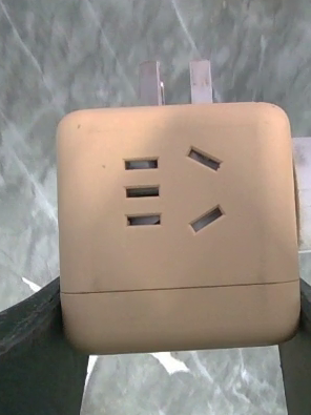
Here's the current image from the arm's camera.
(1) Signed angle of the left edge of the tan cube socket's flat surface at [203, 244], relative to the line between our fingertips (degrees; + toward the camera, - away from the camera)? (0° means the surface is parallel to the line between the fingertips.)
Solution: 3
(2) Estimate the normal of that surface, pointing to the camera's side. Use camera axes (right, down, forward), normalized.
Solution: (-0.06, -0.03, -1.00)
